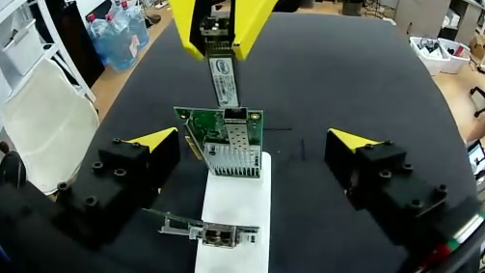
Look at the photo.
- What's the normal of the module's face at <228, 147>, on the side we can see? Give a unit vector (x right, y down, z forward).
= (-0.09, 0.86, -0.49)
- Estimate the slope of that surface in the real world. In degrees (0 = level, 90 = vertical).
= 89 deg.
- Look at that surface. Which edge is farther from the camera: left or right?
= The left edge.
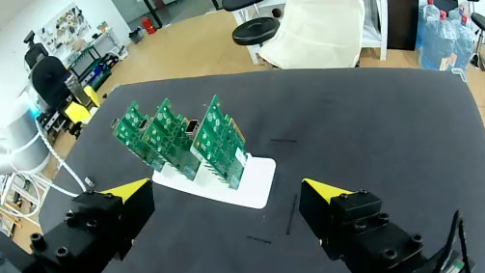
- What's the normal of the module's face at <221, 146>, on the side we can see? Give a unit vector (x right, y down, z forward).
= (0.90, 0.07, -0.44)
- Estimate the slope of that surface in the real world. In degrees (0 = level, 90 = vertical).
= 89 deg.
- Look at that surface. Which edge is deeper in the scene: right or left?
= The right edge.
